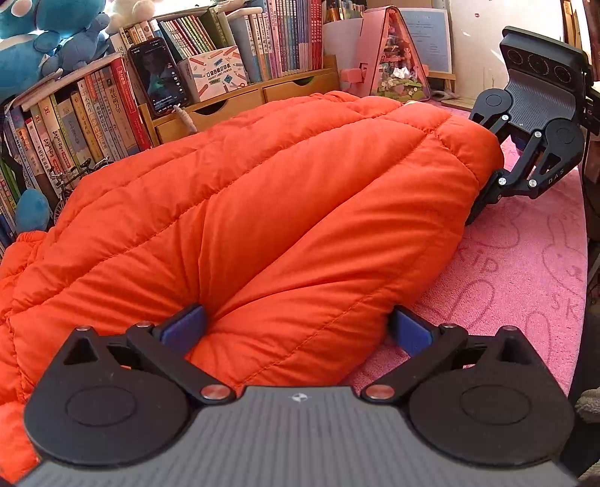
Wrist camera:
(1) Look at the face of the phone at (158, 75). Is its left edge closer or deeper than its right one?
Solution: Closer.
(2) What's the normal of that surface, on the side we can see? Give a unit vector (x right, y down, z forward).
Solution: x=0.62, y=0.17, z=-0.77
